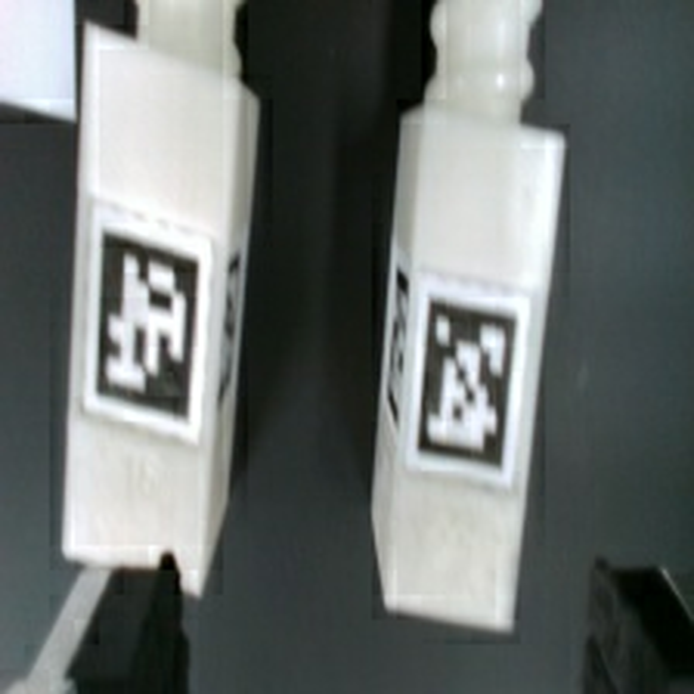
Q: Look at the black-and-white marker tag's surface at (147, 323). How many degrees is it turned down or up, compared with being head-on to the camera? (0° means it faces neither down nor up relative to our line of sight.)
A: 11 deg down.
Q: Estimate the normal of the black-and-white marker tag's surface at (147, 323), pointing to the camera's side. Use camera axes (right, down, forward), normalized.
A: x=0.06, y=0.20, z=-0.98
